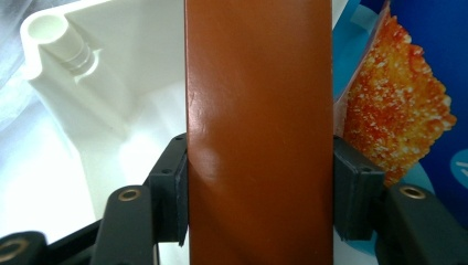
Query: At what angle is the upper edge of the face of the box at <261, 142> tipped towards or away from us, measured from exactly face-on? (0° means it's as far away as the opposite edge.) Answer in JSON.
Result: {"direction": "towards", "degrees": 3}
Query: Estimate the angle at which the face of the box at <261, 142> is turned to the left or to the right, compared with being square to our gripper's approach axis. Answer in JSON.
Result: {"direction": "none", "degrees": 0}
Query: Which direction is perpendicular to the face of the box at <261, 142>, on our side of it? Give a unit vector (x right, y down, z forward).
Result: [0.01, 0.02, -1.00]
